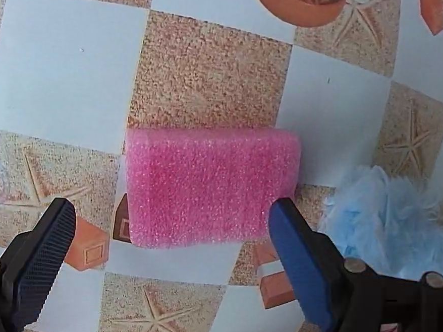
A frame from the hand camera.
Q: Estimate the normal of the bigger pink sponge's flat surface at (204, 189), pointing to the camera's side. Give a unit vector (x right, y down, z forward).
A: x=0.25, y=0.34, z=-0.90
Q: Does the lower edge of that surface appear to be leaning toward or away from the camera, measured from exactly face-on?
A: Away
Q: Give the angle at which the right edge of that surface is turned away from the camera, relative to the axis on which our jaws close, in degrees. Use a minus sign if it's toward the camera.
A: 5
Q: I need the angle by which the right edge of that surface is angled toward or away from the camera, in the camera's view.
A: Away by 13°
